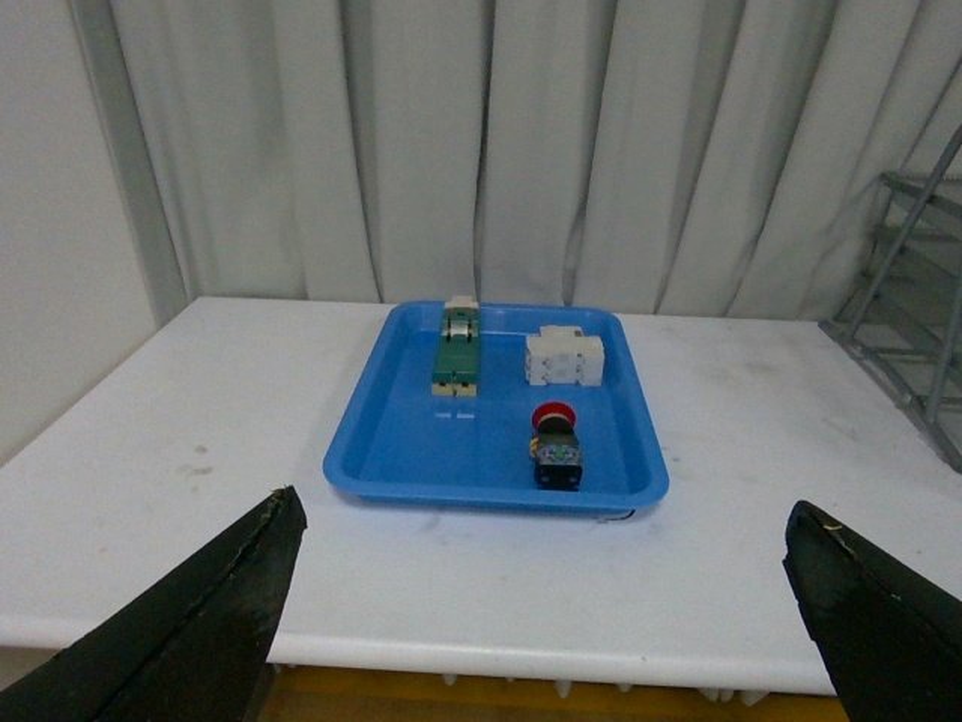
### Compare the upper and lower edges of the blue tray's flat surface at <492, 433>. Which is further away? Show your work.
Normal (right, down, forward): [0.01, -0.85, -0.53]
Result: Upper.

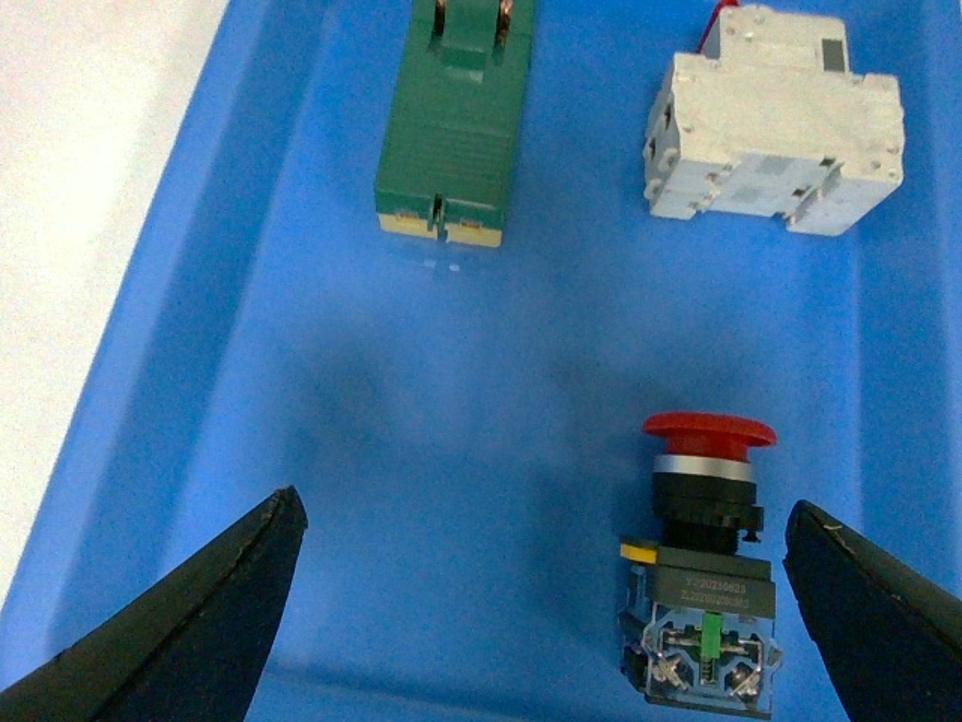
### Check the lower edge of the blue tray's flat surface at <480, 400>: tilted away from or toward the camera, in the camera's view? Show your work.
Normal (right, down, forward): [0.03, -0.29, -0.96]
Result: Toward.

